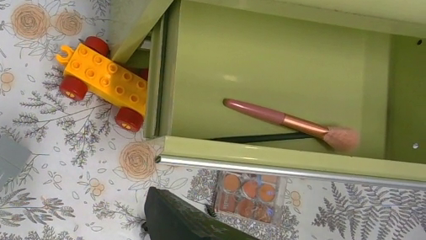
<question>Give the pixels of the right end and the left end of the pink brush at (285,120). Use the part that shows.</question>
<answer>(358,143) and (223,101)</answer>
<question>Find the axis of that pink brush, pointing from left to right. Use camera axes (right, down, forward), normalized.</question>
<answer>(0.89, 0.31, 0.35)</answer>
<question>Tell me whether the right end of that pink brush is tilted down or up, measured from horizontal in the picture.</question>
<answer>down</answer>
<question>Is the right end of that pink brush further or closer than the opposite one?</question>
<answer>further</answer>
